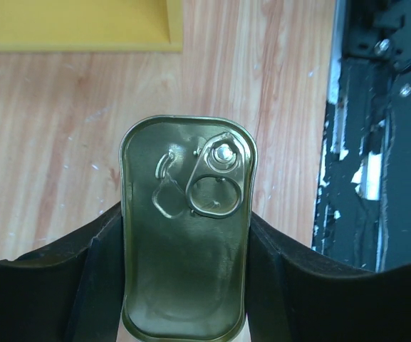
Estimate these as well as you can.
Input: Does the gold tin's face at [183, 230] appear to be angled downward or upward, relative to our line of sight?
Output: downward
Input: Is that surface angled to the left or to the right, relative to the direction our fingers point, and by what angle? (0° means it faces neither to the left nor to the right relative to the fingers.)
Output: to the left by 1 degree
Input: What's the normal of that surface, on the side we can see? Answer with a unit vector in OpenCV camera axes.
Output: [0.05, 0.10, -0.99]
